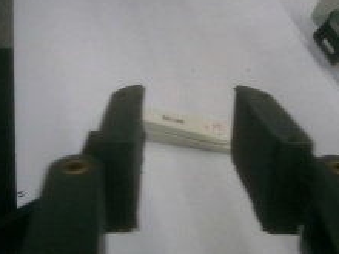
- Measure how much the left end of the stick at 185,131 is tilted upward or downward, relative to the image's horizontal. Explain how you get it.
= Ends: left 141,123; right 231,139
Result: Up by 10°.
